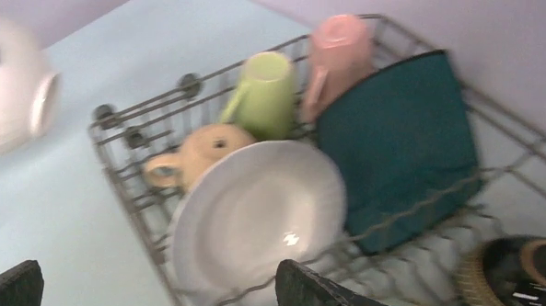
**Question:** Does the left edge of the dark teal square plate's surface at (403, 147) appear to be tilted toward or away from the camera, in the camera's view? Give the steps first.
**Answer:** Normal (right, down, forward): [0.36, 0.05, -0.93]
Result: Toward

